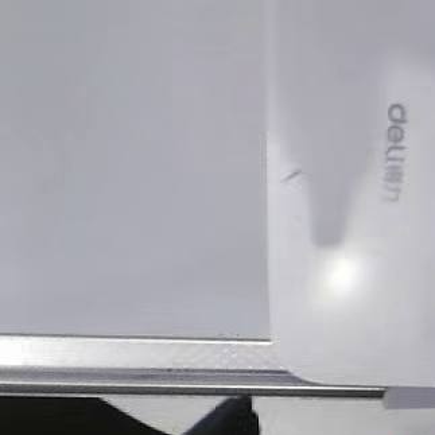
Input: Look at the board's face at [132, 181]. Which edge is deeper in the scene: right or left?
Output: Left.
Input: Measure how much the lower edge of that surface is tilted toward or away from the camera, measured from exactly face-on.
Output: 6 degrees away.
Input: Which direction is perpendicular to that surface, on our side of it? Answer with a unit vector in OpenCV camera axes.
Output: x=-0.24, y=0.15, z=-0.96
